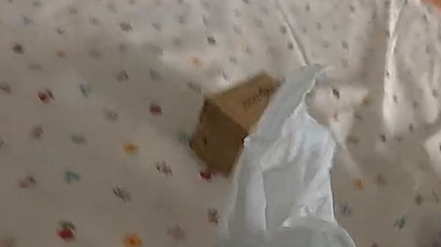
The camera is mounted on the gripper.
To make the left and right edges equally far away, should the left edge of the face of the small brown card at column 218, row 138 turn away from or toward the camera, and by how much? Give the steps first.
Normal (right, down, forward): [-0.61, 0.35, -0.71]
Result: turn it 41 deg toward the camera
